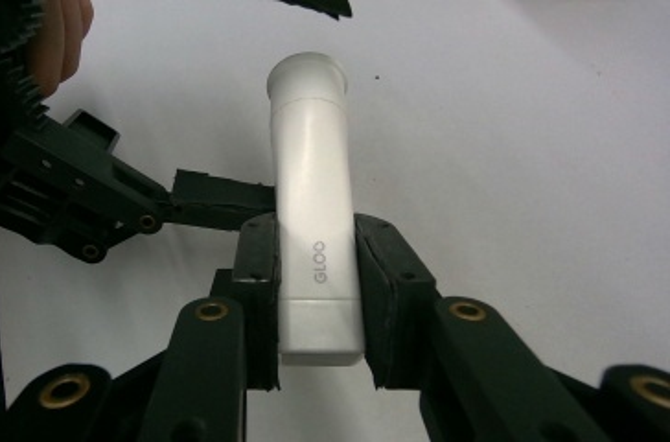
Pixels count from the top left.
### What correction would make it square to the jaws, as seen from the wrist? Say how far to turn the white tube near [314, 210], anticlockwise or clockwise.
Turn it clockwise by 2°

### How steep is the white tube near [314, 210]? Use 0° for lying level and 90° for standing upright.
7°

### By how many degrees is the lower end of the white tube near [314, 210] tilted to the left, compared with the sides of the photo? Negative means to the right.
-3

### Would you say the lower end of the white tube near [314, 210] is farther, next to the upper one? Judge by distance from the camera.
No

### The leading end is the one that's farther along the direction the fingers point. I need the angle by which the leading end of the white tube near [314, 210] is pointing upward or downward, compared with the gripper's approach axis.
Up by 51°

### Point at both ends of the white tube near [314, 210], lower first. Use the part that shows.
[323, 364] and [304, 53]

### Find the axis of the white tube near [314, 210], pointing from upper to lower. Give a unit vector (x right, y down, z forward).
(0.07, 0.93, -0.35)

